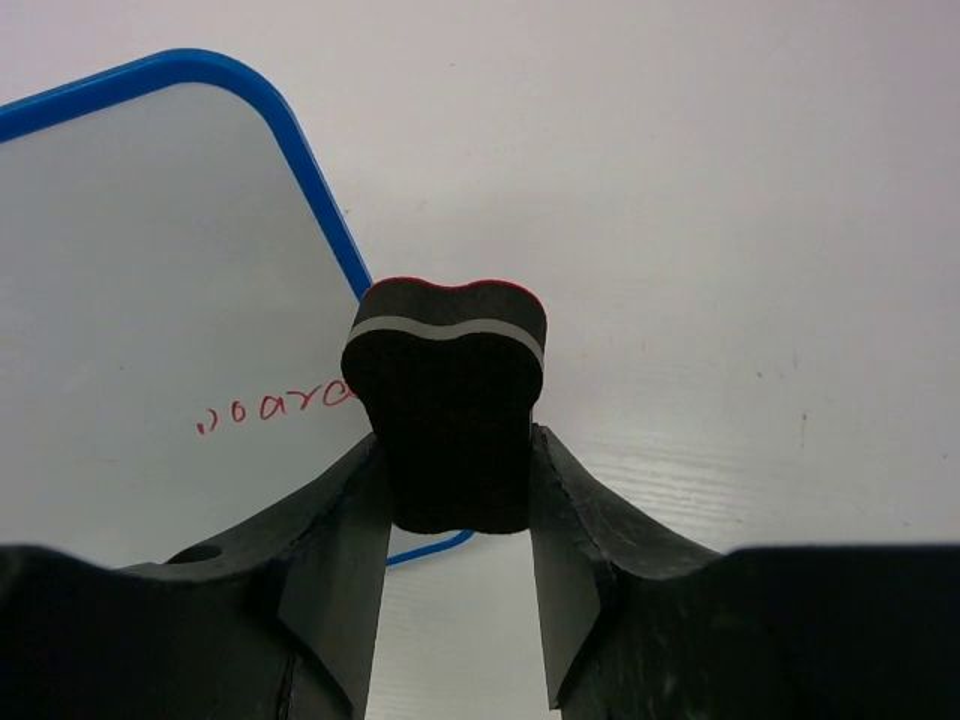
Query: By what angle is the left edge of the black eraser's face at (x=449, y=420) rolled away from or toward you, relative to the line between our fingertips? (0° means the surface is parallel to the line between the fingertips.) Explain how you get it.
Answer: Normal (right, down, forward): [-0.04, 0.65, -0.76]
Line between the fingertips: [1.00, -0.01, -0.01]
Result: away by 2°
